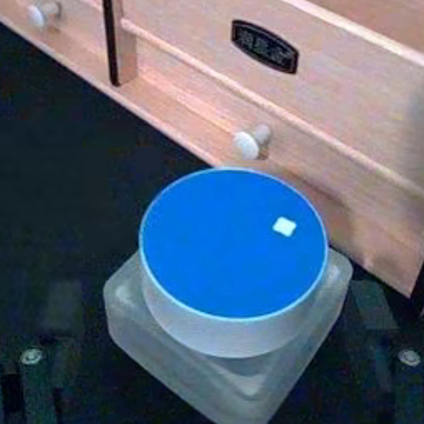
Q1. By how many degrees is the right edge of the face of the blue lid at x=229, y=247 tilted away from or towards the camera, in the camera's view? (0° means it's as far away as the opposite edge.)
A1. away from the camera by 3 degrees

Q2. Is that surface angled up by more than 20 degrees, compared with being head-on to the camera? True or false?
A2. true

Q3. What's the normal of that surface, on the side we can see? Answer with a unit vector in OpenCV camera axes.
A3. x=0.02, y=-0.62, z=-0.78

